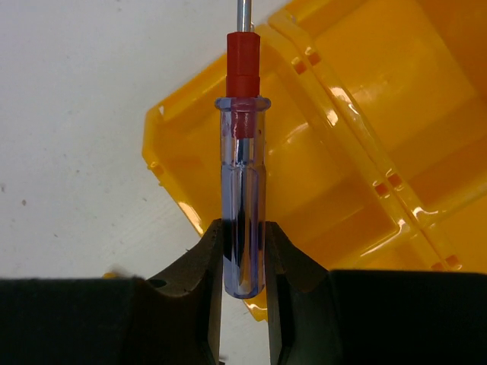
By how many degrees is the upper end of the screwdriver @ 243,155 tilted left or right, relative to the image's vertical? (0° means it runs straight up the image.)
0 degrees
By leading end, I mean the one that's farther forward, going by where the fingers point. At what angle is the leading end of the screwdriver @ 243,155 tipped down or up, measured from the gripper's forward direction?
up by 52 degrees
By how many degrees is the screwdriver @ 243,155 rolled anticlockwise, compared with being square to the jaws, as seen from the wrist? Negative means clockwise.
-1
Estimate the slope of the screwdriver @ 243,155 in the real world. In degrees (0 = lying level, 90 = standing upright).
4 degrees
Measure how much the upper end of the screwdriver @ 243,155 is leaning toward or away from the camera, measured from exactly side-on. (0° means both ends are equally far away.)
toward the camera by 6 degrees
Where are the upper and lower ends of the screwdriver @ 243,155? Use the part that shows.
243,0 and 243,298
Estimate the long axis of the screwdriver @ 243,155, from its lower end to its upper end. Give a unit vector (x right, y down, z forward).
(0.00, -0.98, -0.18)
